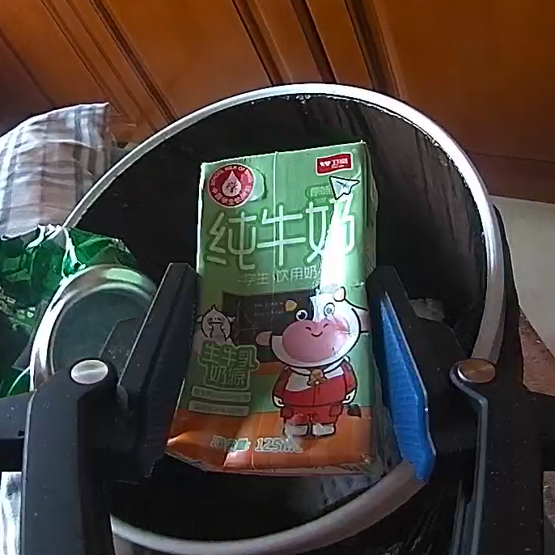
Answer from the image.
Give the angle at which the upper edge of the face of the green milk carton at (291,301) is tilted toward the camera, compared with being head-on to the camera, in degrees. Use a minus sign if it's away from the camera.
-20
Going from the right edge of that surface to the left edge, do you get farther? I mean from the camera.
Yes
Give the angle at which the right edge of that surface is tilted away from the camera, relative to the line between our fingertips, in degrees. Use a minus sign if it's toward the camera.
-16
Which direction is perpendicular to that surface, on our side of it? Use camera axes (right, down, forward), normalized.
[-0.27, -0.38, -0.89]
